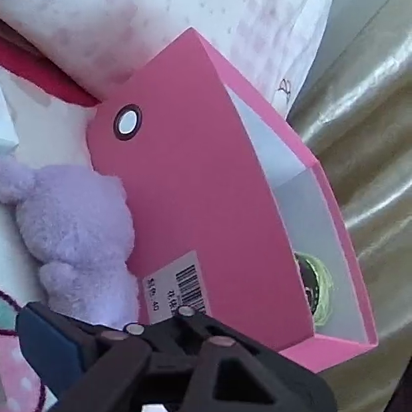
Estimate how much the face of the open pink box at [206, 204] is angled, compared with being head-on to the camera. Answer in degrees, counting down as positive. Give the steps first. Normal (right, down, forward): [-0.49, -0.25, -0.84]
Result: -17
